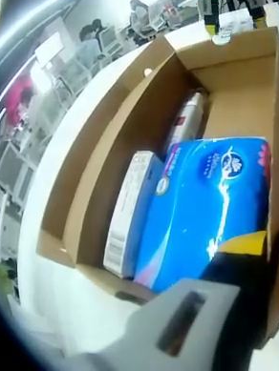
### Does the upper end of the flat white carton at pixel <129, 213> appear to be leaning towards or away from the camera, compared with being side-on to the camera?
away

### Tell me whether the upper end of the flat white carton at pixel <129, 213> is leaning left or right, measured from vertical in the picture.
right

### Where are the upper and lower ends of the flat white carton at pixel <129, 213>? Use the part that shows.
<149, 150> and <119, 277>

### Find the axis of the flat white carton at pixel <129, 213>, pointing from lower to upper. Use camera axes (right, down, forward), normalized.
x=0.32, y=-0.90, z=0.29

